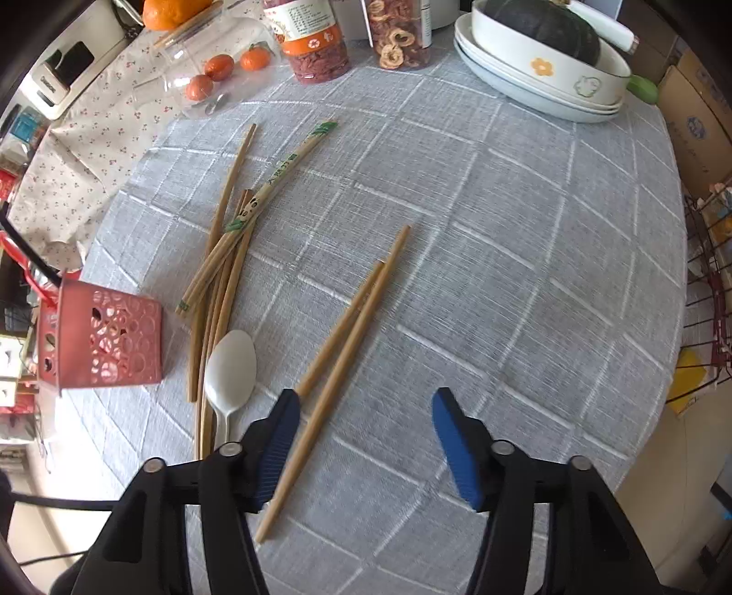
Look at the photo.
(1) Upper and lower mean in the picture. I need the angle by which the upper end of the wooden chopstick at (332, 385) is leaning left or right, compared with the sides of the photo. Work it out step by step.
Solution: Ends: upper (409, 226); lower (259, 542)
Result: Right by 25 degrees.
